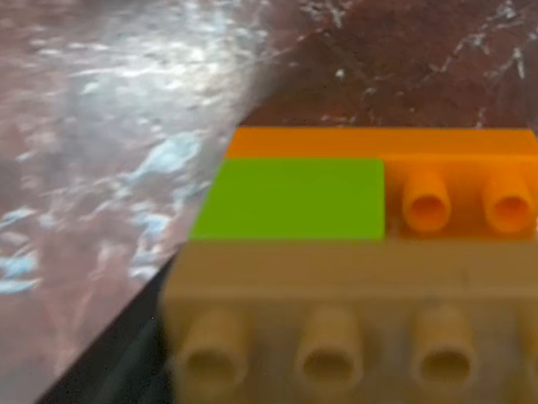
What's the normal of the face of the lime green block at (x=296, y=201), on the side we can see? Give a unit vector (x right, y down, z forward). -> [-0.14, -0.68, -0.72]
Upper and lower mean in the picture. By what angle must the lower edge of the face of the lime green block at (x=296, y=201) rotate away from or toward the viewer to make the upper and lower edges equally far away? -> turn it 43° away from the viewer
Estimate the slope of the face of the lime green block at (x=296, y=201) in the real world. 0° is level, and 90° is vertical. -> 83°
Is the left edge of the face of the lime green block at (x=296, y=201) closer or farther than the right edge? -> farther
